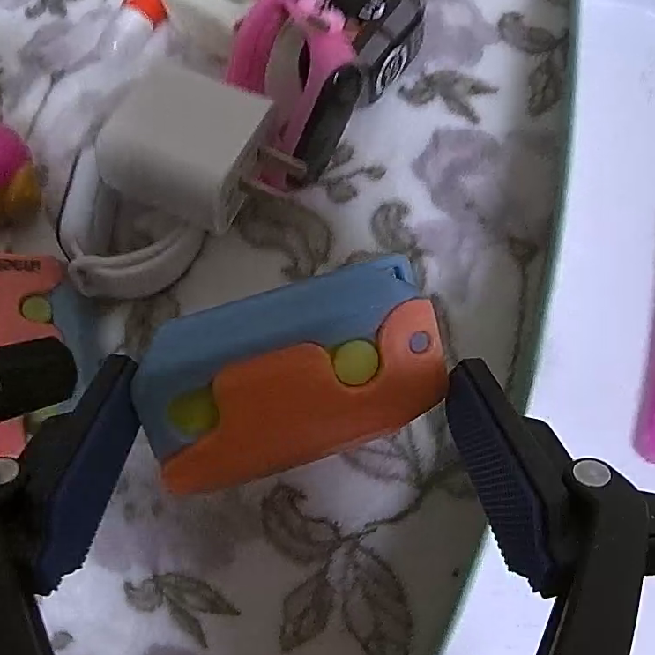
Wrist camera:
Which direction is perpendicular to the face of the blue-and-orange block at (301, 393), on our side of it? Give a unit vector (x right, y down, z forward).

x=0.13, y=0.14, z=-0.98

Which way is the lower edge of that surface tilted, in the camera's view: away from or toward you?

Away

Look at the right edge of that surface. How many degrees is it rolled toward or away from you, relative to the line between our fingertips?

Away by 3°

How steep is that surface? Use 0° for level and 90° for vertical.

27°

